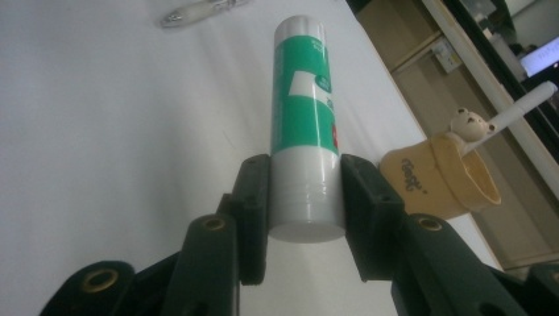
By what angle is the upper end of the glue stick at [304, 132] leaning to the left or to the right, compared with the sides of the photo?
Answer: 3 deg left.
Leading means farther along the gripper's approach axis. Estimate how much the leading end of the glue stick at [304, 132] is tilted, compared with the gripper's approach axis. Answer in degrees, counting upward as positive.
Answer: 44
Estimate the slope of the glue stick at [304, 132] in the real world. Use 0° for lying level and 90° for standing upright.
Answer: 7 deg.
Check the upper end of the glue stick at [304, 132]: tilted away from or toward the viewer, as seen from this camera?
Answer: Away.
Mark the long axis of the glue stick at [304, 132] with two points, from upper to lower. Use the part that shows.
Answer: [298, 16] and [310, 242]
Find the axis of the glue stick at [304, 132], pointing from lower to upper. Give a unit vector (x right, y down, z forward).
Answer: x=0.00, y=-0.88, z=0.47
